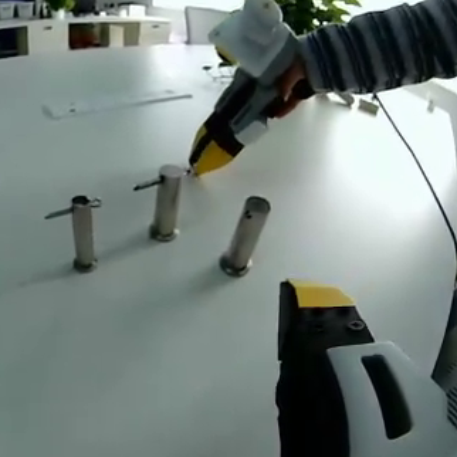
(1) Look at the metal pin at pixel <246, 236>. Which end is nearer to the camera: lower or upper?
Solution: Upper
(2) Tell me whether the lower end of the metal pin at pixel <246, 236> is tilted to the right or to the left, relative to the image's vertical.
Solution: Left
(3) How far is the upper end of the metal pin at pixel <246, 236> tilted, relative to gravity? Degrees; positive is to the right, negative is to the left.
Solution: 0
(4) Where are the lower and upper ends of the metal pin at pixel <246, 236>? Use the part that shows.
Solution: <229, 275> and <260, 197>
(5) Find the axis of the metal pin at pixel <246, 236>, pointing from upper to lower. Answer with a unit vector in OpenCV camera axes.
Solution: (-0.24, 0.73, 0.64)
